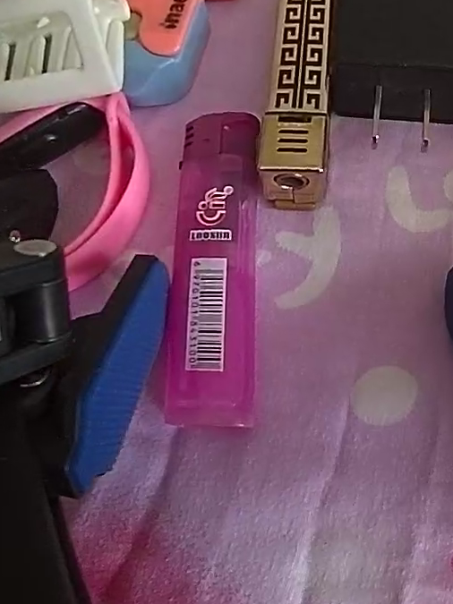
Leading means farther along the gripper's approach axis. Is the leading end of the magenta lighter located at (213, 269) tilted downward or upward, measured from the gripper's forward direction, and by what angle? up by 41 degrees
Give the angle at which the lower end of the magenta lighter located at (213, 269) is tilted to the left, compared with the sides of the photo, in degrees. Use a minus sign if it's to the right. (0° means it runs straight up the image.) 2
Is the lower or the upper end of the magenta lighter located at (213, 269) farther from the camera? upper
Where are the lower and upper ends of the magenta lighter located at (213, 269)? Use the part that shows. (209, 427) and (222, 111)
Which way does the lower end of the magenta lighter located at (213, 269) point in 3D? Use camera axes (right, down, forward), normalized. (-0.03, 0.96, -0.27)
